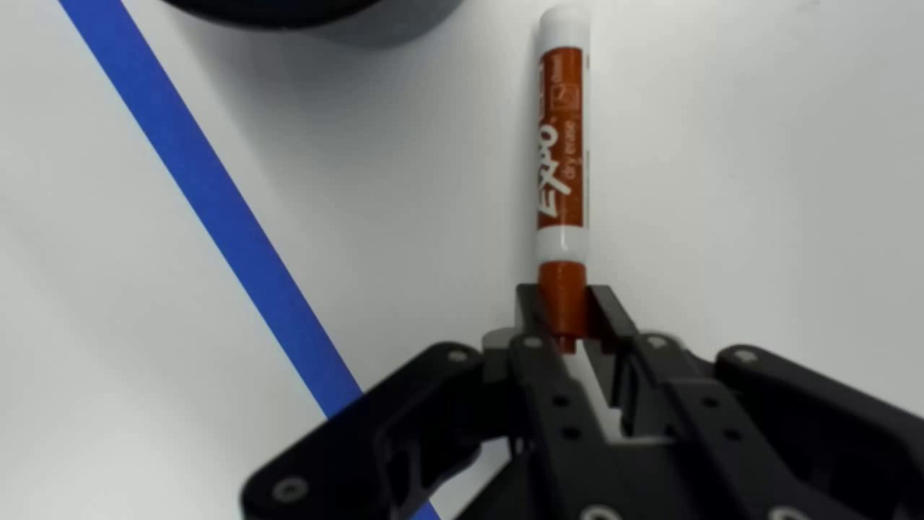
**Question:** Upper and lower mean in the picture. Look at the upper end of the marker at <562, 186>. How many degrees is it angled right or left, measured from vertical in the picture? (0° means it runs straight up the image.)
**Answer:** 0°

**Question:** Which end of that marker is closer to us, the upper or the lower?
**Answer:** lower

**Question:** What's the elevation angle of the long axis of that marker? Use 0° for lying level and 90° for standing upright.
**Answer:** 25°

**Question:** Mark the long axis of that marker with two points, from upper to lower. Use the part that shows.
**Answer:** <561, 5> and <563, 352>

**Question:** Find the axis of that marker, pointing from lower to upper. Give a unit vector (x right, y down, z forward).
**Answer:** [0.02, -0.98, 0.17]

